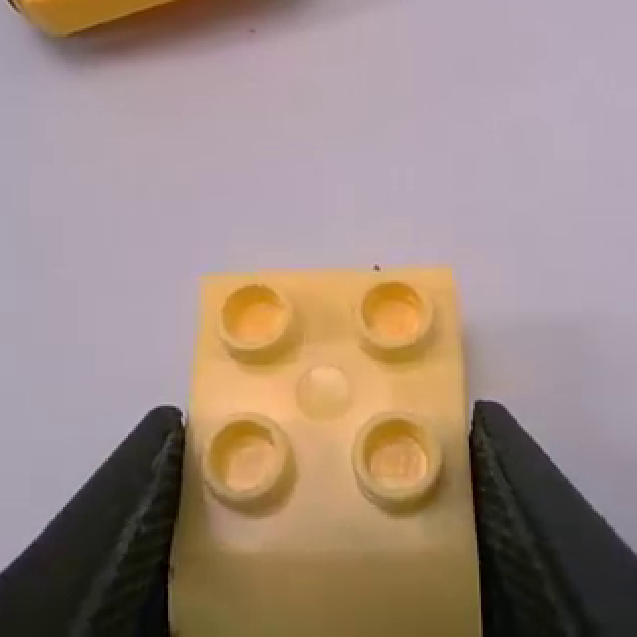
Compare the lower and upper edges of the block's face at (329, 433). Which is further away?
the upper edge
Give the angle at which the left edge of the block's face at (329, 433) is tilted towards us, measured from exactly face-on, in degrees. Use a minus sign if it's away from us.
-3
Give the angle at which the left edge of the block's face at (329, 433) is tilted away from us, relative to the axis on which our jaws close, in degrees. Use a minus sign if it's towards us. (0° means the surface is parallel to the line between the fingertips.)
3
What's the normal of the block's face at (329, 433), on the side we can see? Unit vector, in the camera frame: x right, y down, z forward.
[-0.07, -0.42, -0.91]
